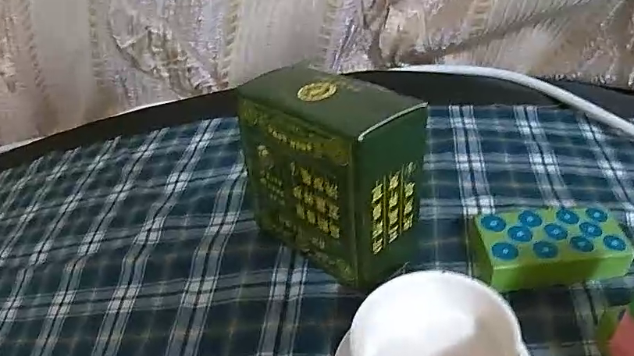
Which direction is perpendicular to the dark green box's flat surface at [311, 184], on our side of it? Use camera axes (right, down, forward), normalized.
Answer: x=-0.74, y=0.43, z=-0.52
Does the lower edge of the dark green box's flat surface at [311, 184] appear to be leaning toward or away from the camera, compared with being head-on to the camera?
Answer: Away from the camera.
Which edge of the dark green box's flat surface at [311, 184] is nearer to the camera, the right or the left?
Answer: The right edge.
